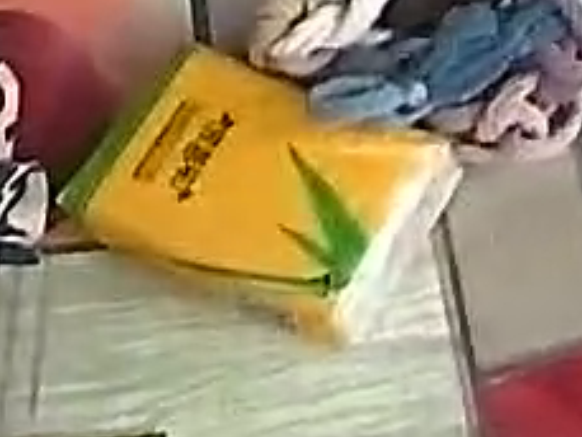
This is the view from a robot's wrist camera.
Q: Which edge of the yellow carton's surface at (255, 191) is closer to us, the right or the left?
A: right
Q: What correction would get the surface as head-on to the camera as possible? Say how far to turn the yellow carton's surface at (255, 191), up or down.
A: turn it down by 19°
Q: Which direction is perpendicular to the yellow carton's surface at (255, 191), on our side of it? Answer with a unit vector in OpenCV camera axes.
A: [-0.23, -0.30, -0.93]
